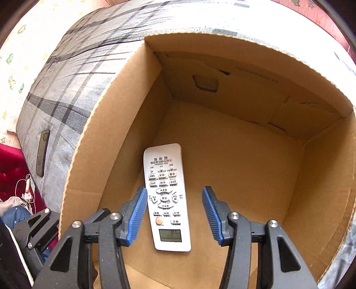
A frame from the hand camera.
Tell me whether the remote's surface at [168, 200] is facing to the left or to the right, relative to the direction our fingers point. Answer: Left
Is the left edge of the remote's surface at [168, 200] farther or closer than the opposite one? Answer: Farther
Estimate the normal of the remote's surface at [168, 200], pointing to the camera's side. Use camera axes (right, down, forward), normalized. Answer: (-0.25, -0.19, -0.95)
